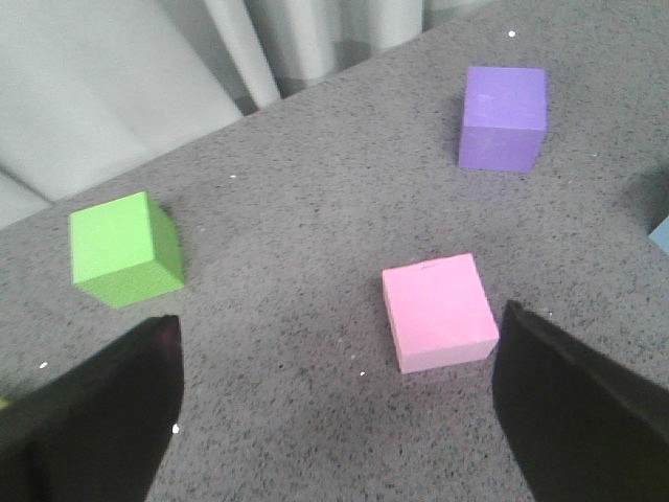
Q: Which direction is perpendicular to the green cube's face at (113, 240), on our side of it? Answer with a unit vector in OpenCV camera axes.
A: x=-0.10, y=-0.39, z=-0.91
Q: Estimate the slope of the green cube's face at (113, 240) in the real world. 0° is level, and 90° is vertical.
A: 1°
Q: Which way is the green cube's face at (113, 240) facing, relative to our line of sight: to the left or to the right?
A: left
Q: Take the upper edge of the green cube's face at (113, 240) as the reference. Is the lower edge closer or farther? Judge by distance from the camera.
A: closer
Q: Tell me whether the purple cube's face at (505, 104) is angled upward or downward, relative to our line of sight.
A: up
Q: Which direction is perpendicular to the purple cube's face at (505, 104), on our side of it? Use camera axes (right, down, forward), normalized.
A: x=-0.11, y=-0.39, z=-0.91
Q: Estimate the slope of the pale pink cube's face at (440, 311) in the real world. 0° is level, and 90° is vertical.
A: 0°
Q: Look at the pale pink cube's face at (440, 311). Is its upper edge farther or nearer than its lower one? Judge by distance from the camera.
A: farther
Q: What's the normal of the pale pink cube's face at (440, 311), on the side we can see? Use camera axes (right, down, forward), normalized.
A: x=-0.12, y=-0.40, z=-0.91
